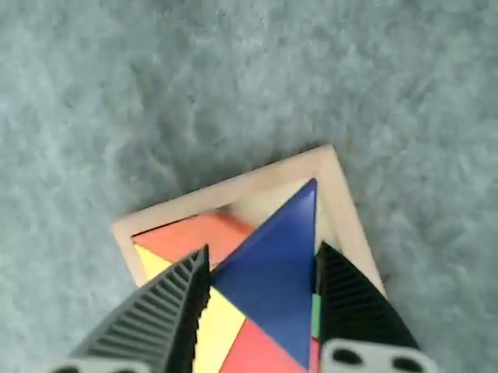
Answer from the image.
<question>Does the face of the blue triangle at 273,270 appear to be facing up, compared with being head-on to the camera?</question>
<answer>no</answer>
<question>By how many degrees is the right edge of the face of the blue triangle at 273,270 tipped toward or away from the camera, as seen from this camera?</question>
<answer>1° toward the camera</answer>
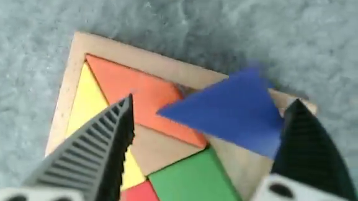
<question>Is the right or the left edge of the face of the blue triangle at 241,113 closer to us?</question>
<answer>the left edge</answer>
